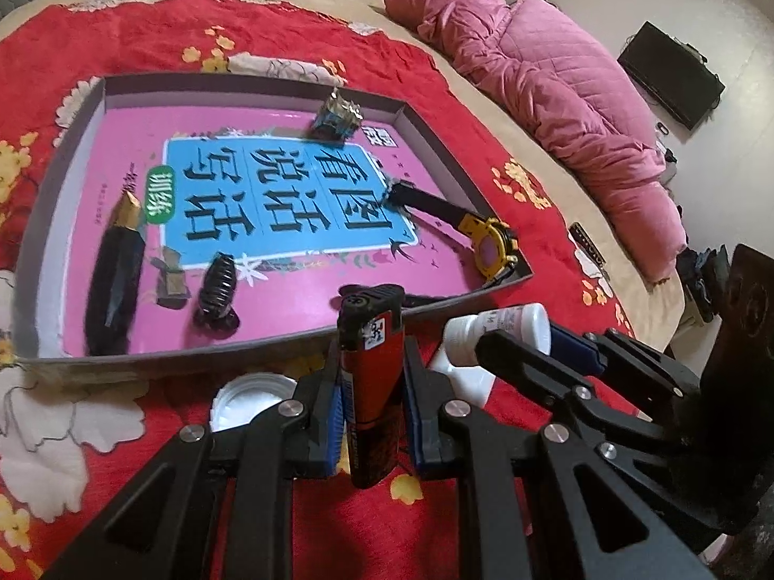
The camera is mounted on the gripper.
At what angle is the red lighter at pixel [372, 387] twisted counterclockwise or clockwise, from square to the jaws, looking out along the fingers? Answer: 1° counterclockwise.
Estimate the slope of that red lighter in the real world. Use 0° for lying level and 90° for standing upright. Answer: 45°.
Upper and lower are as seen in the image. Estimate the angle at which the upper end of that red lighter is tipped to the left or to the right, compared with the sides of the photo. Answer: 1° to the left.
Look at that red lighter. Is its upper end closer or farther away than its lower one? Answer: Closer.
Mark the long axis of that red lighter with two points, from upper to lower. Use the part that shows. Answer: [370, 284] and [374, 488]
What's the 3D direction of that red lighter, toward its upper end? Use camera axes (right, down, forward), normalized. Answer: x=0.00, y=-0.94, z=-0.33
